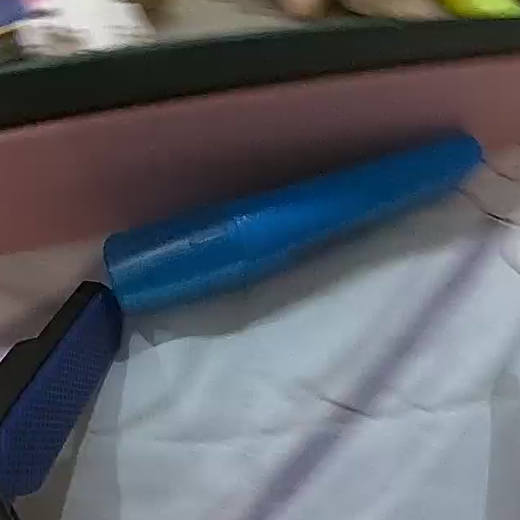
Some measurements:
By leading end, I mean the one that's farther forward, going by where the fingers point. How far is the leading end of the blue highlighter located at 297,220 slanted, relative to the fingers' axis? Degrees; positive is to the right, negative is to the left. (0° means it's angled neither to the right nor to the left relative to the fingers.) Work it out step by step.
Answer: Ends: right 481,148; left 111,285
Axis, left to right (right, down, forward): (0.91, -0.35, 0.23)
Fingers: (0.11, -0.48, 0.87)
Result: 61
